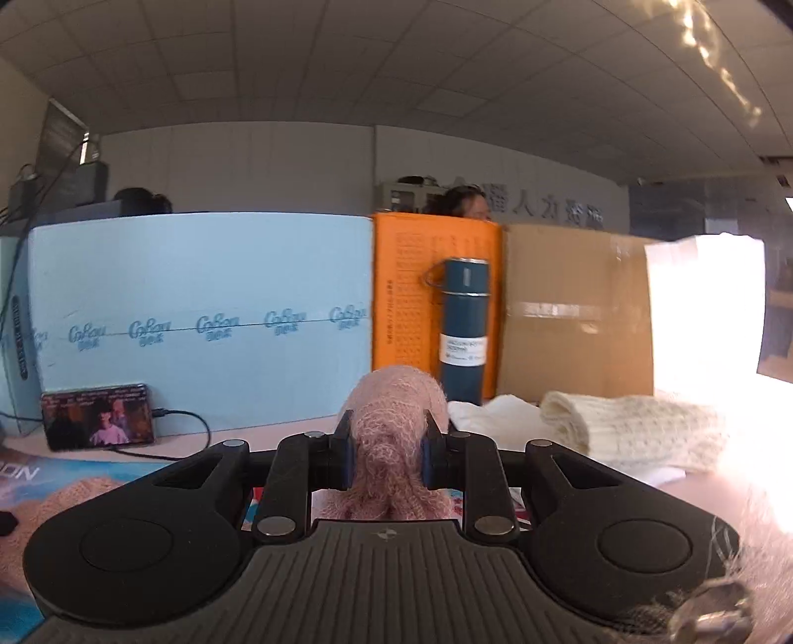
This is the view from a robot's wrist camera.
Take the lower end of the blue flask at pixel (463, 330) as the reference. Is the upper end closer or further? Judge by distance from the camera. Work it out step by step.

Ends: upper (463, 258); lower (462, 403)
Axis, lower to upper (right, down, forward): (-0.02, -0.99, -0.15)
Result: closer

